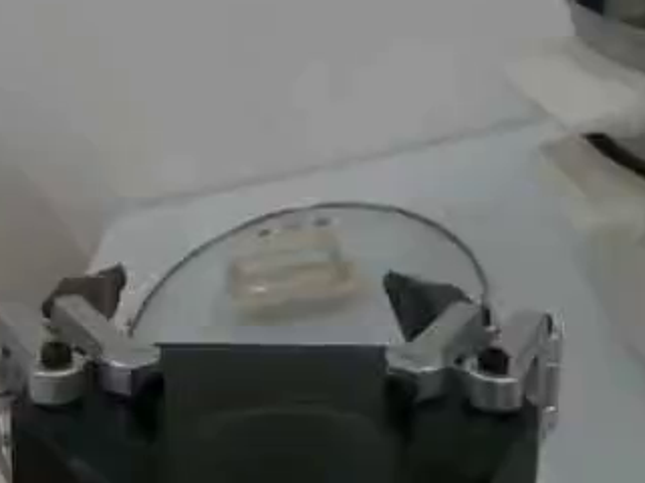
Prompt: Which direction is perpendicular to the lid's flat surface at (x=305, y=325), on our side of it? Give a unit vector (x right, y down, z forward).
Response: x=-0.22, y=-0.80, z=-0.57

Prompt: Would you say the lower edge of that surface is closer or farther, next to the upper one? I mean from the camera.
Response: closer

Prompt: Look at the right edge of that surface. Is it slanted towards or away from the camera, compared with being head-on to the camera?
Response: towards

